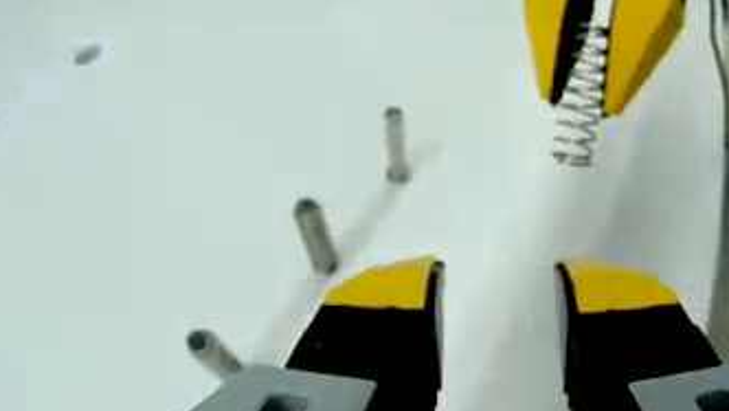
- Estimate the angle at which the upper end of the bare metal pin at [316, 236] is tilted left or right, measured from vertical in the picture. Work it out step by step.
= Ends: upper [303, 198]; lower [330, 273]
Result: 20 degrees left.
